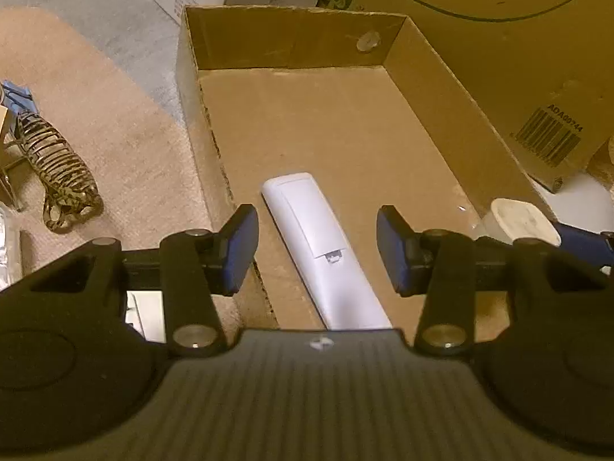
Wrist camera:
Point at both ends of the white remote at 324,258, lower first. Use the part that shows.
365,342 and 284,172

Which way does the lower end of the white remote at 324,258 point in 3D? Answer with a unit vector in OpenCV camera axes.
[0.40, 0.88, -0.25]

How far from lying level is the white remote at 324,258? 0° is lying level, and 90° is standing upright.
5°

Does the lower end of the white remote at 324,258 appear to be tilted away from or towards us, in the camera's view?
towards

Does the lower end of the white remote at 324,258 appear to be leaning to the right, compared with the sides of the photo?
yes

